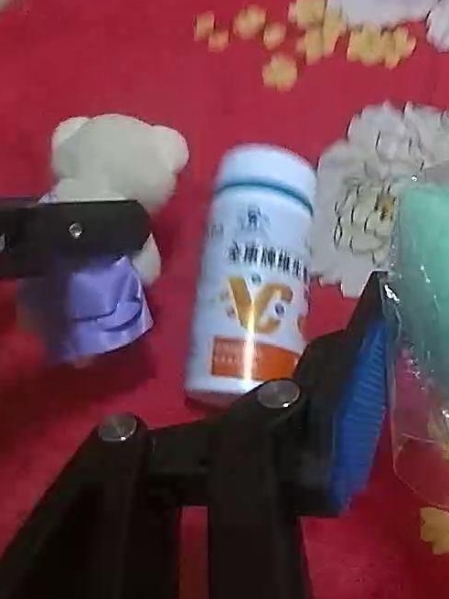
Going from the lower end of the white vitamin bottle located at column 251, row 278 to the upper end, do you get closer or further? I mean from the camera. Further.
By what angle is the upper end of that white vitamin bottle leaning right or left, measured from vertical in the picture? 8 degrees right.
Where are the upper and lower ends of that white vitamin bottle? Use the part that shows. column 275, row 146 and column 236, row 411
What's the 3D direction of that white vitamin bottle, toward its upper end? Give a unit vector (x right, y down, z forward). [0.17, -0.93, 0.32]
